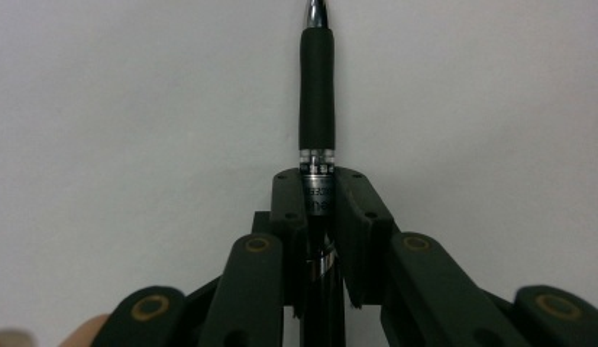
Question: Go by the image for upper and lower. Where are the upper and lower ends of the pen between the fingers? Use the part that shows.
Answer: [312, 0] and [327, 346]

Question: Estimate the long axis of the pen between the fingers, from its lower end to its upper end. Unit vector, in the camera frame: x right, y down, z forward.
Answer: [-0.04, -1.00, -0.02]

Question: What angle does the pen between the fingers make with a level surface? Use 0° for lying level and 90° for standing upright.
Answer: 1 deg.

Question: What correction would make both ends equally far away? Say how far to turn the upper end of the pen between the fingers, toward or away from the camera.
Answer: Turn it away from the camera by 2 deg.

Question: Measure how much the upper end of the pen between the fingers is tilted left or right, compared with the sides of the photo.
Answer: Left by 2 deg.

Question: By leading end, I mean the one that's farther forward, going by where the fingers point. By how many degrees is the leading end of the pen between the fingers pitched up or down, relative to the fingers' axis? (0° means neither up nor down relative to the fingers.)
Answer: Up by 74 deg.

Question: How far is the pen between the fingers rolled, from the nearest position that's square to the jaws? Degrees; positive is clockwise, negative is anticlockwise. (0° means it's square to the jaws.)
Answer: -3

